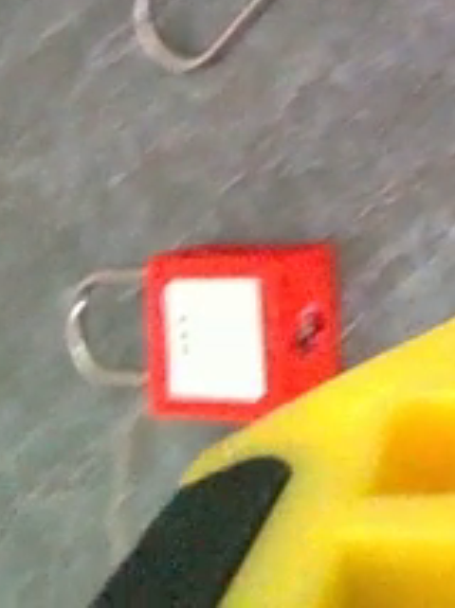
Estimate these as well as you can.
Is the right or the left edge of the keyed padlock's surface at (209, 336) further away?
The left edge
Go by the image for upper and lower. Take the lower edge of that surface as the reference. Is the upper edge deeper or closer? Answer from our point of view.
Closer
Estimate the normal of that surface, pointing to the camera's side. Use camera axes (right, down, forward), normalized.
[-0.71, 0.16, -0.69]
